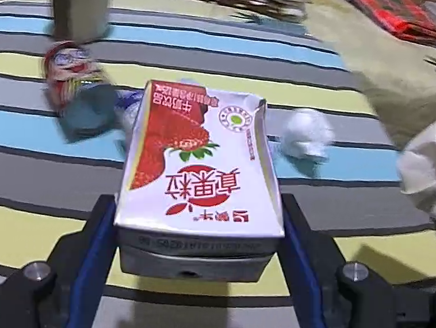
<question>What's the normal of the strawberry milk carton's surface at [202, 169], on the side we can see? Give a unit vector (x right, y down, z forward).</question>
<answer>[0.13, -0.67, -0.73]</answer>
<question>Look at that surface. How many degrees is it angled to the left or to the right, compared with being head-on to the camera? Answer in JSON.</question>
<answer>{"direction": "right", "degrees": 7}</answer>
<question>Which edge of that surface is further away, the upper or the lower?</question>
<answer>The upper edge.</answer>
